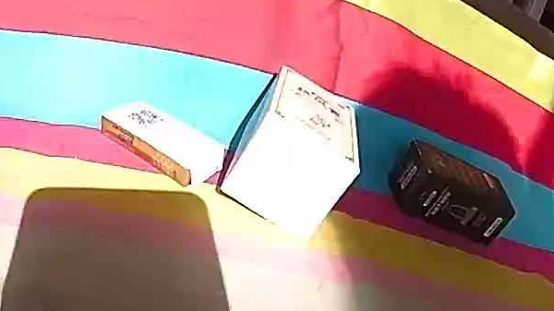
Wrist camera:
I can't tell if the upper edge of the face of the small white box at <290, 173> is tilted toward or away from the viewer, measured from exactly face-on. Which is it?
toward

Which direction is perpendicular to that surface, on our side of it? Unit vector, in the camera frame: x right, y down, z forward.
x=-0.14, y=0.31, z=-0.94

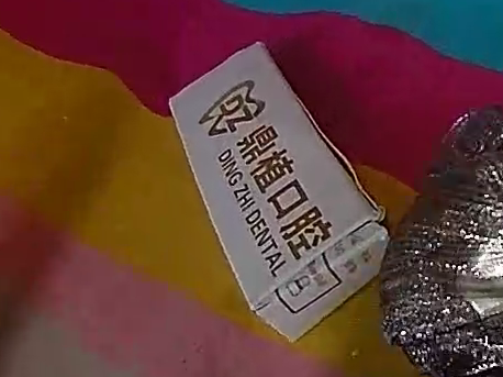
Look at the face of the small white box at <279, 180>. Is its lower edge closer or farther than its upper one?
closer

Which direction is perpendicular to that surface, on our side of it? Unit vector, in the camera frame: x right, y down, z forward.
x=-0.45, y=-0.56, z=-0.70

